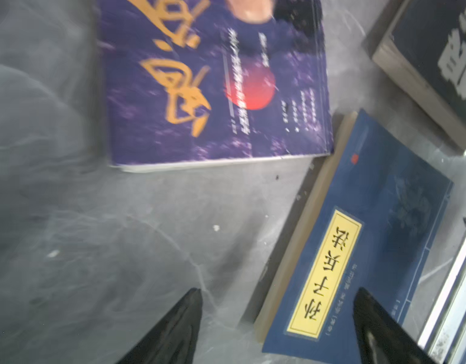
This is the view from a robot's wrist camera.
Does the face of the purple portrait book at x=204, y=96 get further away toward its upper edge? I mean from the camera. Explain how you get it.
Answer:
Normal (right, down, forward): [0.18, -0.13, -0.97]
Result: Yes.
